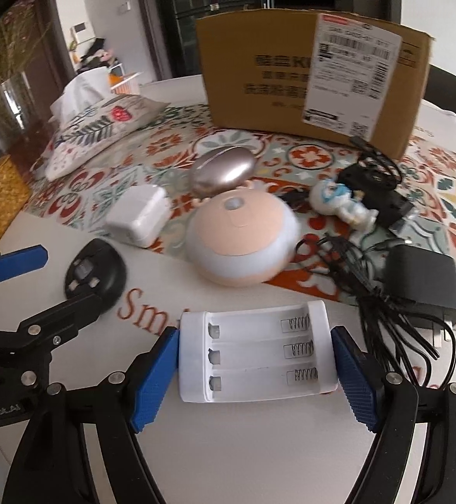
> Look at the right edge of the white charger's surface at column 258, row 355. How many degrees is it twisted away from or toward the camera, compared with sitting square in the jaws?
toward by 5°
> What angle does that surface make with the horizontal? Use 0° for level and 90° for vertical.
1°
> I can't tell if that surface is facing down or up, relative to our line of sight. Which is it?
up
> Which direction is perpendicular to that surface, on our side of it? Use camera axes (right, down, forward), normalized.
[-0.17, -0.56, -0.81]
